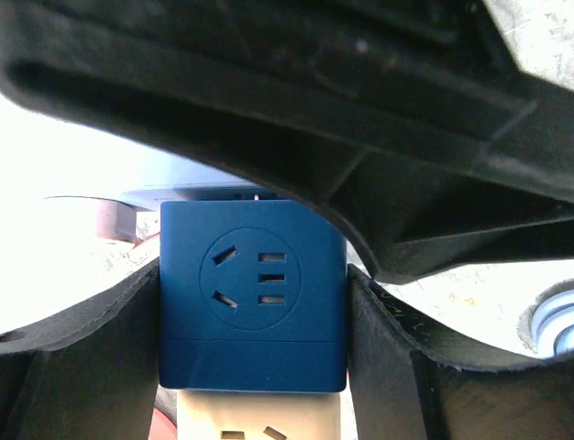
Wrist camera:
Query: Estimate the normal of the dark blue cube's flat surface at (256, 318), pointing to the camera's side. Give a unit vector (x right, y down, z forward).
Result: [-0.04, -0.18, -0.98]
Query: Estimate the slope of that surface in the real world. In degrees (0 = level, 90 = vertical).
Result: 25 deg
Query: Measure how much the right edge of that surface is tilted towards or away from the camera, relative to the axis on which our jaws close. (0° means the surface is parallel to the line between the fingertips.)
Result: 4 deg towards
